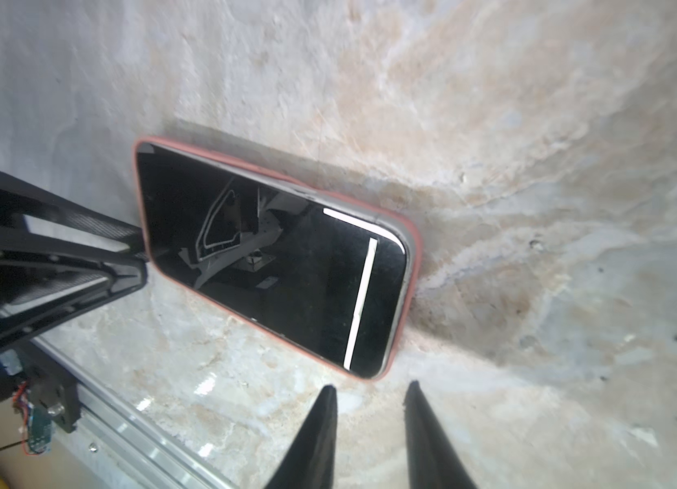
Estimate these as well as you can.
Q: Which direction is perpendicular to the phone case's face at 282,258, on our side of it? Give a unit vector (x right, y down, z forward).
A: x=-0.48, y=0.29, z=-0.83
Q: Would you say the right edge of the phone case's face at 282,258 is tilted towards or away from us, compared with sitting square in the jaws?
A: towards us
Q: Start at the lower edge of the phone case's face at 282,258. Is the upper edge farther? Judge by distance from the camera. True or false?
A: false
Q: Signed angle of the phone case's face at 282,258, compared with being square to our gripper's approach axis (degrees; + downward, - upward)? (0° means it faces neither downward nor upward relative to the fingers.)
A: -8
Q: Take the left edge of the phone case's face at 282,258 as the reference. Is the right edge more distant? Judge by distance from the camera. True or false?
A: false
